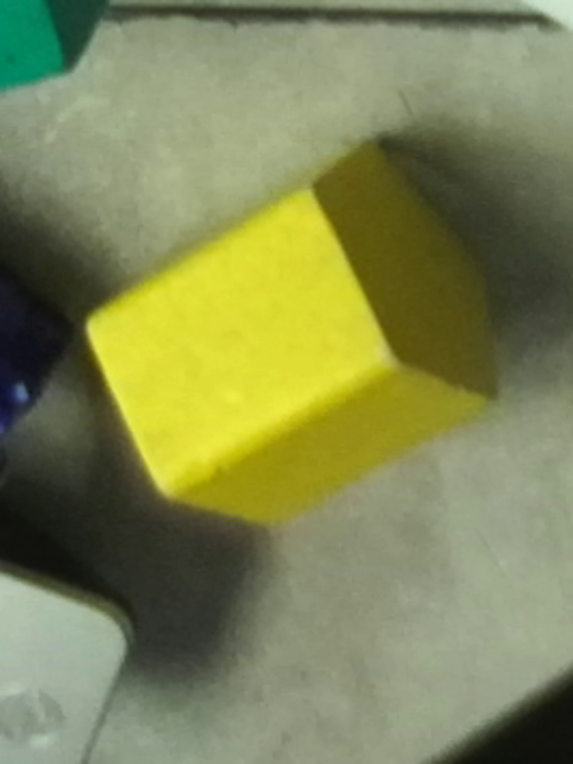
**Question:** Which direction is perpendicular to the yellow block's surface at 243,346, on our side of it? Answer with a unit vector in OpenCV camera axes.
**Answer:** [-0.48, 0.08, -0.87]

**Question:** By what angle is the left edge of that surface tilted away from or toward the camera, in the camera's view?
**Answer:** 30° away

